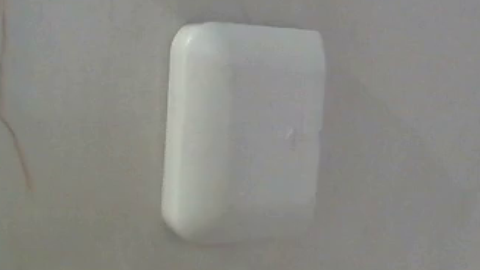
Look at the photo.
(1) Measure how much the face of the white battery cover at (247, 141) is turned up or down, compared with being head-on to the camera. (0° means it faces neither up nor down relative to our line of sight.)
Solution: 11° down
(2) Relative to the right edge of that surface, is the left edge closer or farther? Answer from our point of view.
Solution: Closer
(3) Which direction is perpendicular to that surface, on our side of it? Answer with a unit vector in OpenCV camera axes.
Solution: x=0.44, y=0.16, z=-0.88
